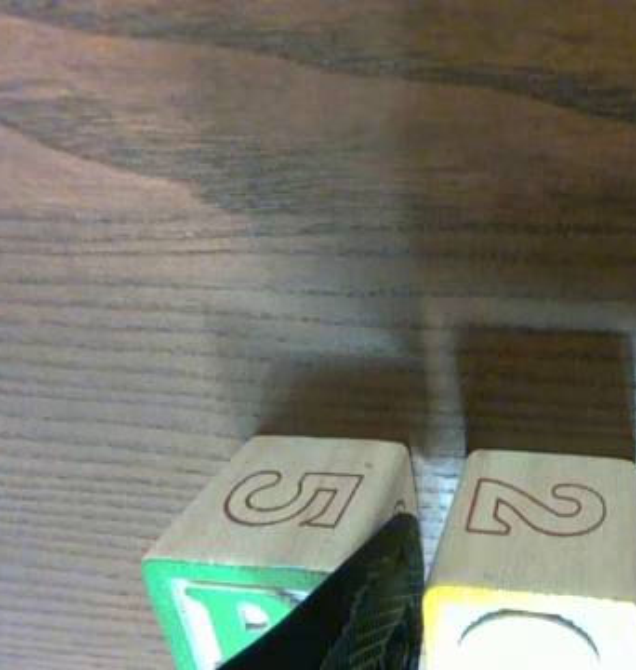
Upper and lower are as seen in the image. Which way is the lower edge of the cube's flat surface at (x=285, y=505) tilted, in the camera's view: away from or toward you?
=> toward me
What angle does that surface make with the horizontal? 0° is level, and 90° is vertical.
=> 89 degrees
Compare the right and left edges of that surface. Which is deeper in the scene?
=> the left edge
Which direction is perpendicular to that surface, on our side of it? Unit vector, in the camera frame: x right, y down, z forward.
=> x=-0.14, y=-0.90, z=-0.41
